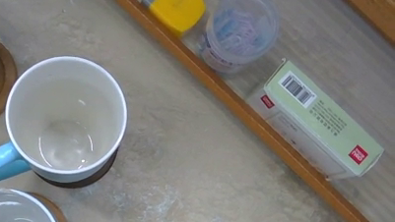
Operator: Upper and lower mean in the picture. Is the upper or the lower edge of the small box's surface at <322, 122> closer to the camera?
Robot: Lower
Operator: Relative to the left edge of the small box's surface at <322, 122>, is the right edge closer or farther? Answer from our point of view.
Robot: Farther
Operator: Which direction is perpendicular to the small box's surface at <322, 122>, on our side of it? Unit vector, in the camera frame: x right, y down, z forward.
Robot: (0.22, -0.24, -0.95)
